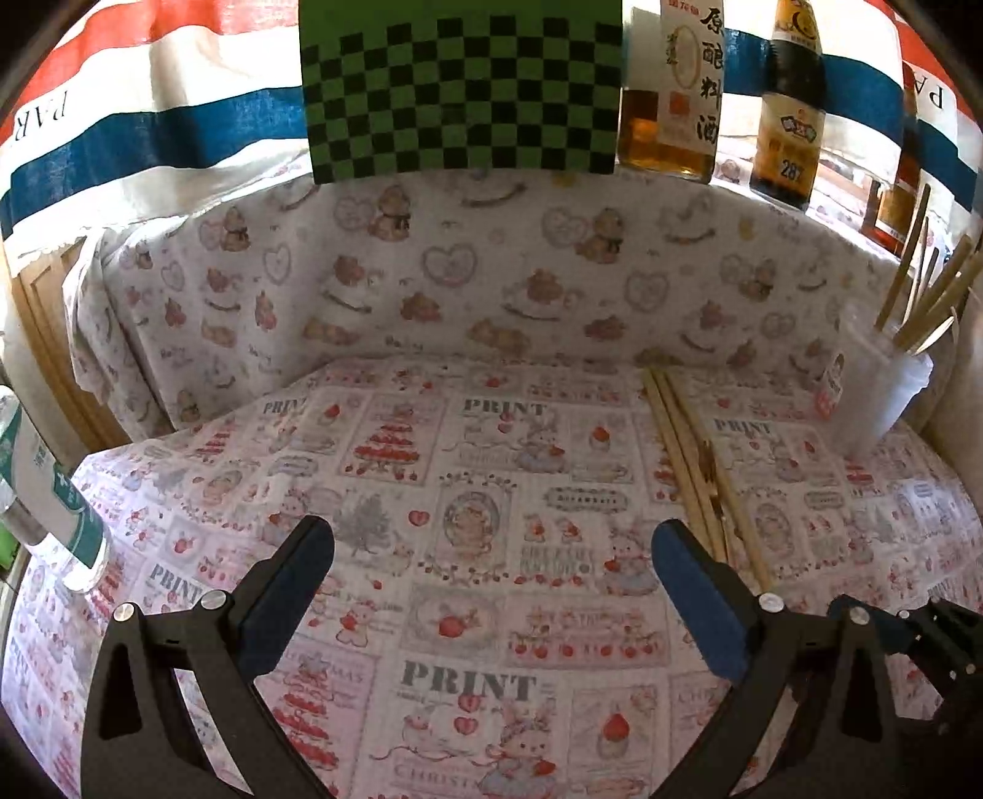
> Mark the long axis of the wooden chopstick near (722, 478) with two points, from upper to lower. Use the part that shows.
(665, 370) and (767, 590)
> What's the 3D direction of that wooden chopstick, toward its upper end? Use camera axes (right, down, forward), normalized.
x=-0.02, y=-0.65, z=0.76
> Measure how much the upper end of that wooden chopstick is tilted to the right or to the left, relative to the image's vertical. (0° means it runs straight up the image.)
left by 25 deg
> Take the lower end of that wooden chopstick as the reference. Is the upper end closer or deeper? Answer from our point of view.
deeper
